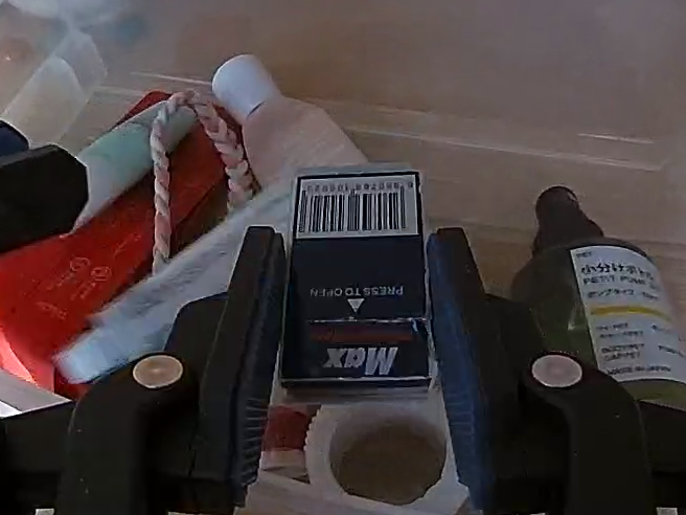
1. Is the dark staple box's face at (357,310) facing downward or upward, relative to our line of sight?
Up
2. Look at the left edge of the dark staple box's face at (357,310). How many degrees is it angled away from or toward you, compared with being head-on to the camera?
Away by 7 deg
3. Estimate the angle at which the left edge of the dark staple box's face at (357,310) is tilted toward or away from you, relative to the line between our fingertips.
Away by 7 deg
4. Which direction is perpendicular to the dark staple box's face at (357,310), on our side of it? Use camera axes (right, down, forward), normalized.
(-0.13, -0.38, -0.92)
